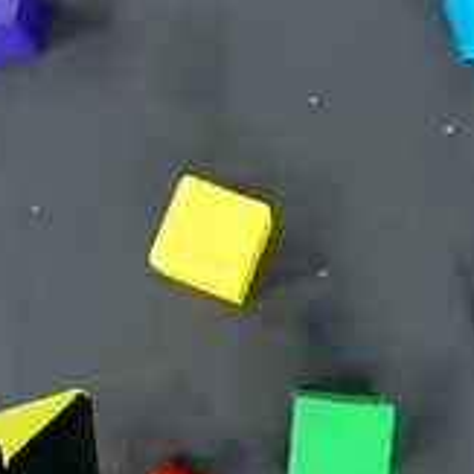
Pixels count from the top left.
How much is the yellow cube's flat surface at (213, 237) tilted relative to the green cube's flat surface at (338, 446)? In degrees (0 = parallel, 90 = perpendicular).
2°
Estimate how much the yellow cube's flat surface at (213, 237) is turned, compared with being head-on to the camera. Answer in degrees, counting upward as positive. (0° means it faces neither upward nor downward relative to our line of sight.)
12
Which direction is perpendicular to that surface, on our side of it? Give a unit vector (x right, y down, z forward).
x=-0.06, y=-0.20, z=-0.98
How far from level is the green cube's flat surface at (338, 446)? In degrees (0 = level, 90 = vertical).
1°
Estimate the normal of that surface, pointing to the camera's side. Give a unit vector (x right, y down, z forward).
x=-0.07, y=-0.18, z=-0.98
